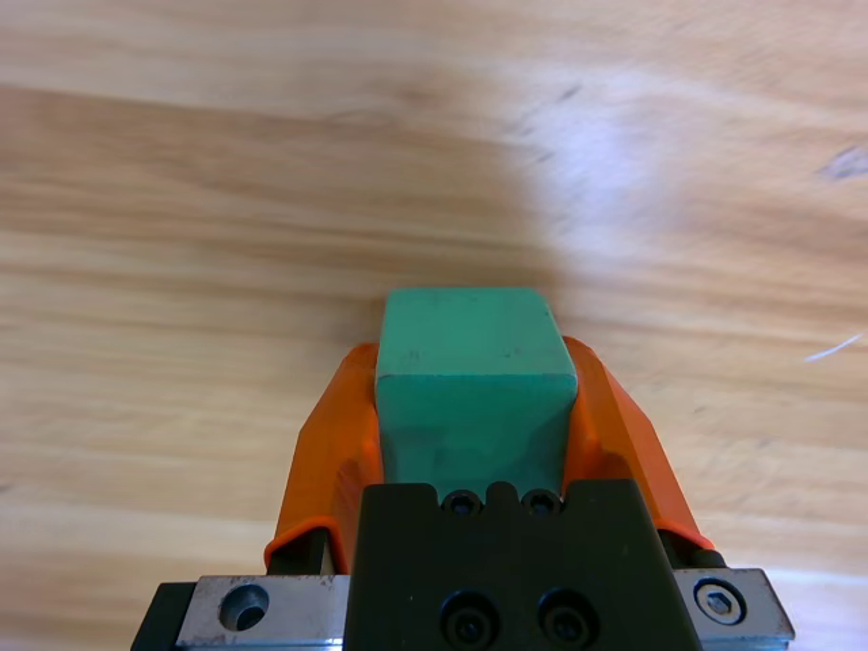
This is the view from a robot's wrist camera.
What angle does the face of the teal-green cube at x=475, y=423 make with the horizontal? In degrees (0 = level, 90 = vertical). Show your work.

Normal (right, down, forward): (0.00, 0.48, -0.88)
Up: (-0.02, 0.49, -0.87)
Result: 2 degrees

